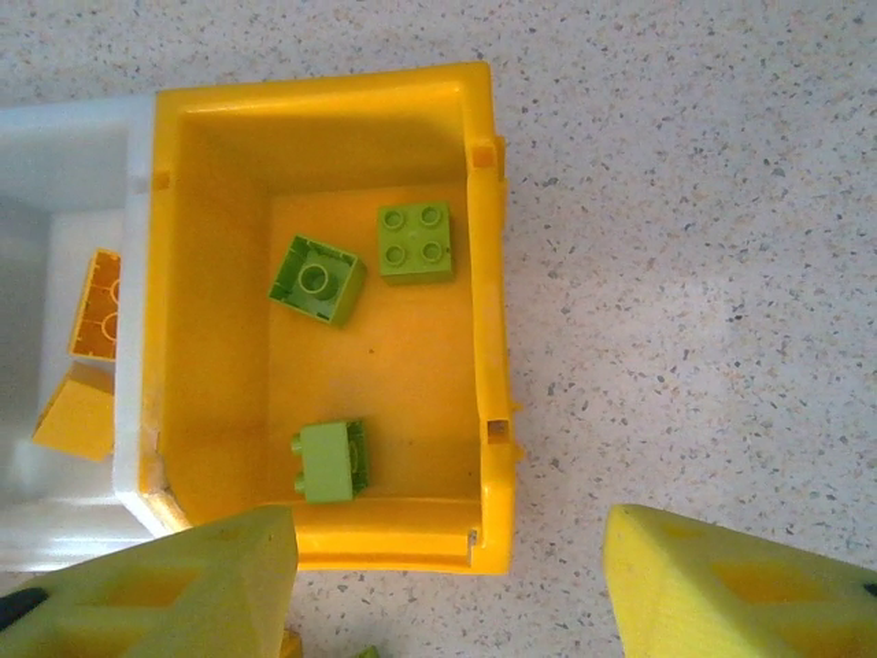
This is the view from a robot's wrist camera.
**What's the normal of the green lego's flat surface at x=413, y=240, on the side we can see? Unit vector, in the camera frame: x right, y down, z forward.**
x=-0.15, y=-0.11, z=-0.98

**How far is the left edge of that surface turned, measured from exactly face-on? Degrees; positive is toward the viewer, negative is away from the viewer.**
-12

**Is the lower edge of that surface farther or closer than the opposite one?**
Closer

